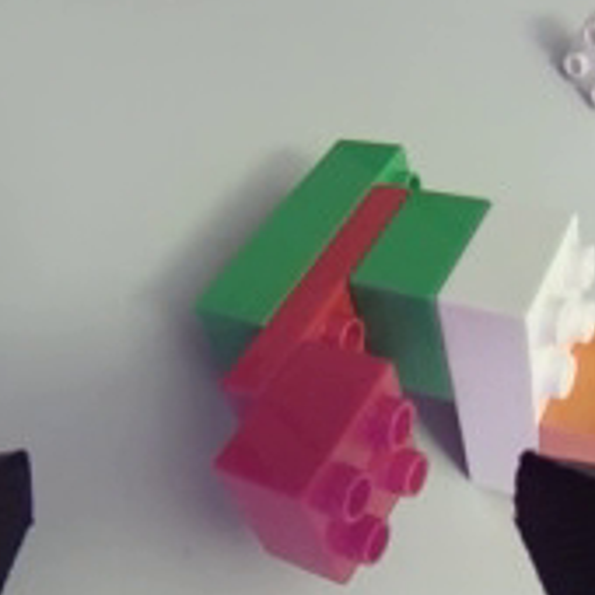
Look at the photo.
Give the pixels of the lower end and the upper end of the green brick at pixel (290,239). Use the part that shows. (200,346) and (381,131)
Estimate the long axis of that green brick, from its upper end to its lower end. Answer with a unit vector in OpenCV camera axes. [-0.55, 0.70, -0.46]
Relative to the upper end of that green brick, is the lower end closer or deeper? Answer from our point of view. closer
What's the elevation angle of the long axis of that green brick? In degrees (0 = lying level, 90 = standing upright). 5°
